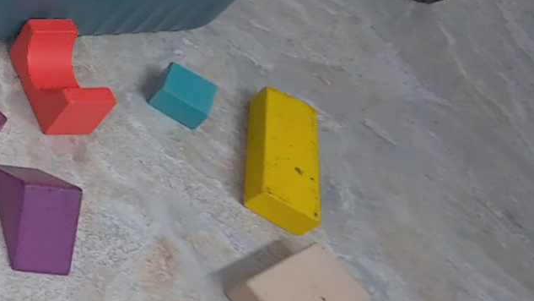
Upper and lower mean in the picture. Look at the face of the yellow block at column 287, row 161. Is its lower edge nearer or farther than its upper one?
nearer

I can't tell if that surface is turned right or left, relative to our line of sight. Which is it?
right

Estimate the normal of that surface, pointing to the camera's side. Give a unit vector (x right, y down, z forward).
[0.64, -0.55, -0.53]

